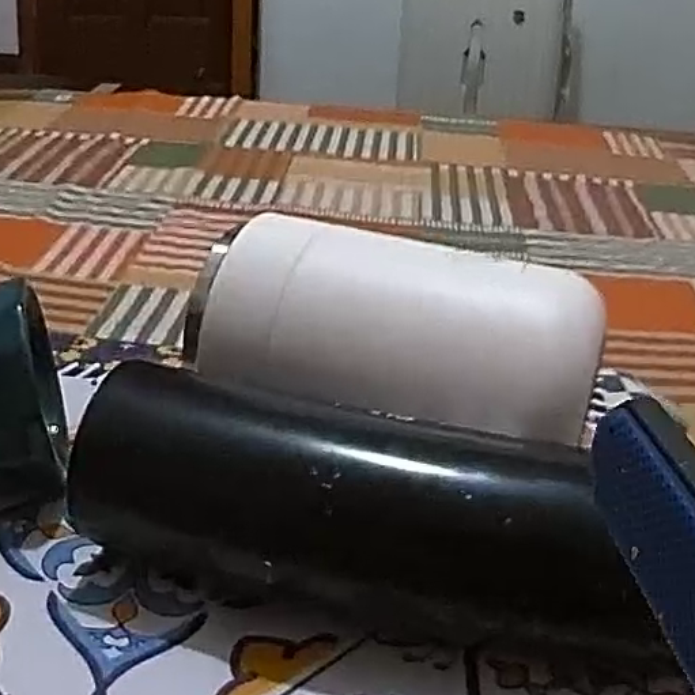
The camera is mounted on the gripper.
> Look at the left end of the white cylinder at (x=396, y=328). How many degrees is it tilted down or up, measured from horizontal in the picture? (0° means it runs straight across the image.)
Up by 11 degrees.
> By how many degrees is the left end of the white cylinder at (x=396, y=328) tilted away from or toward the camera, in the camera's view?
Away by 13 degrees.
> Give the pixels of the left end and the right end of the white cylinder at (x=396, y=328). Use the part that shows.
(x=194, y=285) and (x=598, y=366)
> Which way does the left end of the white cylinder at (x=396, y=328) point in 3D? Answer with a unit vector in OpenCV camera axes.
[-0.94, -0.21, 0.26]
